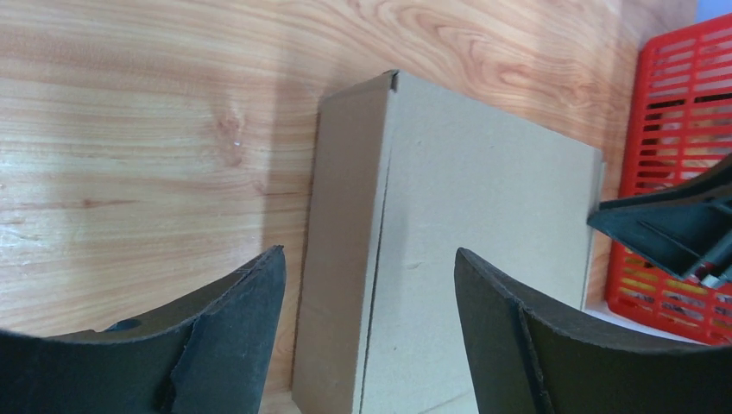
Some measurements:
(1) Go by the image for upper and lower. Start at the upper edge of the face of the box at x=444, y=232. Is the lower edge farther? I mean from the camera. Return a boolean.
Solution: True
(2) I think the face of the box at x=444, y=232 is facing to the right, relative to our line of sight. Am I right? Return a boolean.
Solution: True
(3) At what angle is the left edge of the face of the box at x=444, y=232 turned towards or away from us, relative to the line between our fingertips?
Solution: 38 degrees towards.
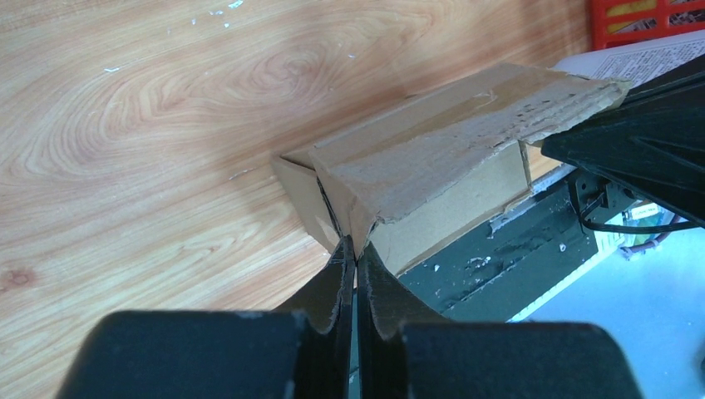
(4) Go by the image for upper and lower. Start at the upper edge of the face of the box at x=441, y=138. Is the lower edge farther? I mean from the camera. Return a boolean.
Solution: False
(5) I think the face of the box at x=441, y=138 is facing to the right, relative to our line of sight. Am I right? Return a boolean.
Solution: False
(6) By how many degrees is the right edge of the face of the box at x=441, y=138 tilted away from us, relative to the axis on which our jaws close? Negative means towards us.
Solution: -16
